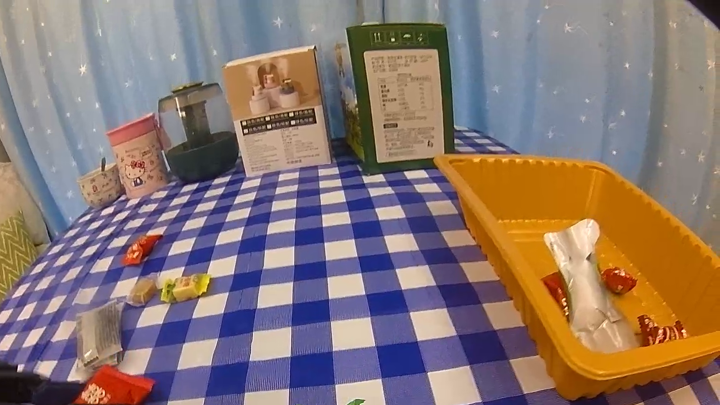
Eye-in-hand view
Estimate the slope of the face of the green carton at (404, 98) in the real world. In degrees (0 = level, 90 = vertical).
88°
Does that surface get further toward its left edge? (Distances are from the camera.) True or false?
False
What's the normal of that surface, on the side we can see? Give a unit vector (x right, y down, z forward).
x=0.17, y=0.37, z=-0.91
